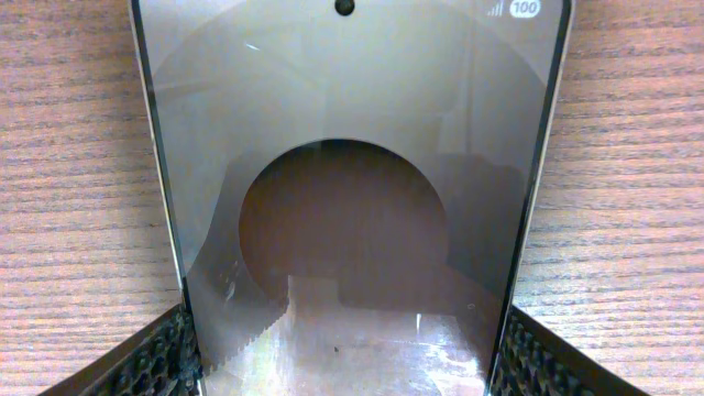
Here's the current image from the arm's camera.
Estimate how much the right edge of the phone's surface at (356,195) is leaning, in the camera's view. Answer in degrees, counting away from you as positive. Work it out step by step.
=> Normal (right, down, forward): (-0.03, 0.38, -0.93)
Result: -1
